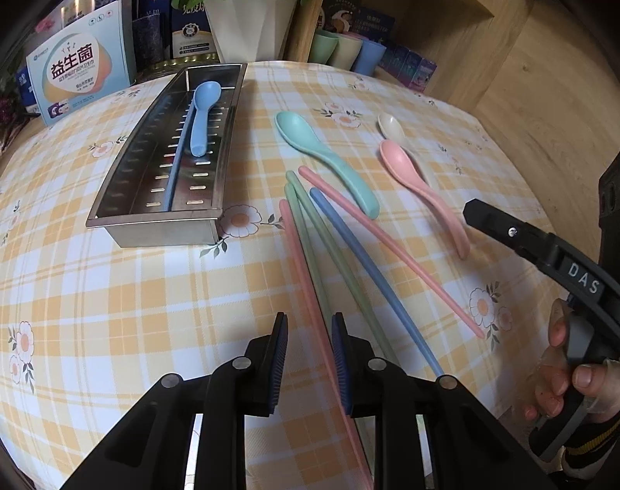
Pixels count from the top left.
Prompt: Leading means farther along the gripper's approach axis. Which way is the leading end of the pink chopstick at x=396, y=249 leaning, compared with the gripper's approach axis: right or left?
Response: Left.

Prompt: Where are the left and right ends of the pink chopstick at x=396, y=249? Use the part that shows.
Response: x=299, y=167 and x=483, y=338

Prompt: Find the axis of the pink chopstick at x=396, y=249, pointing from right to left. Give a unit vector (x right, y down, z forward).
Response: (-0.72, -0.66, 0.20)

